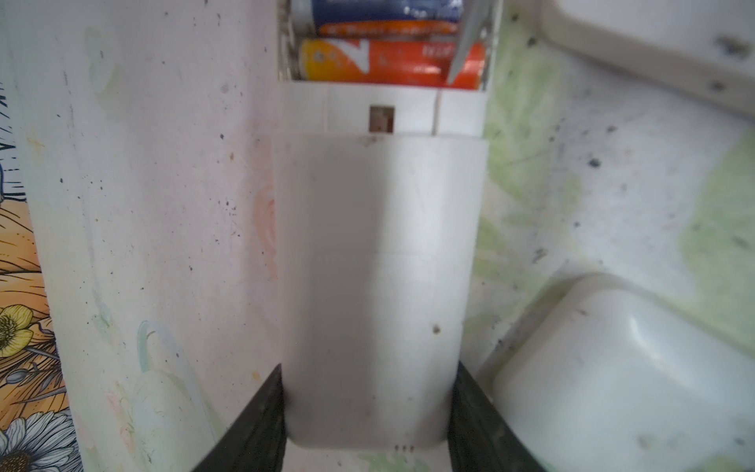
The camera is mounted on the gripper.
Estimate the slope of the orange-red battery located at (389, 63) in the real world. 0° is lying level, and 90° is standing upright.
21 deg
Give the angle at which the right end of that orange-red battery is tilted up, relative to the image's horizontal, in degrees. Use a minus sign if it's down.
-3
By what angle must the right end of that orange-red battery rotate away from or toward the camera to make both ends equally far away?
Turn it away from the camera by 1 deg
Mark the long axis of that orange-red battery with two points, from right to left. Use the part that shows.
(484, 67) and (298, 58)
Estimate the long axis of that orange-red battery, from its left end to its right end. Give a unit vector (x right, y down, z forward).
[1.00, 0.08, -0.02]
